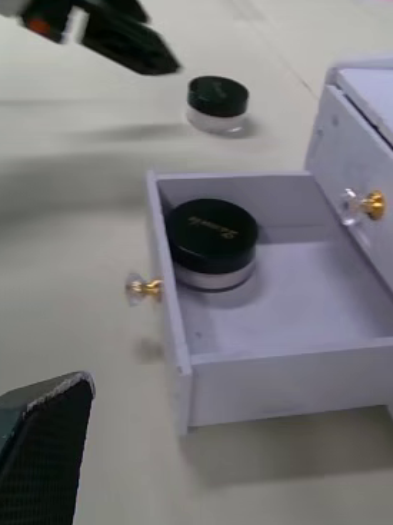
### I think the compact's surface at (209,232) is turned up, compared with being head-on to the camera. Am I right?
Yep

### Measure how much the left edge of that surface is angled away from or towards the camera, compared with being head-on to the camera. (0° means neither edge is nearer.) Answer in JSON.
{"direction": "towards", "degrees": 8}

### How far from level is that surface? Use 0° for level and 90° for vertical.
4 deg

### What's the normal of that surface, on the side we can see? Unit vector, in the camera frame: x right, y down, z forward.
(0.07, -0.71, -0.70)

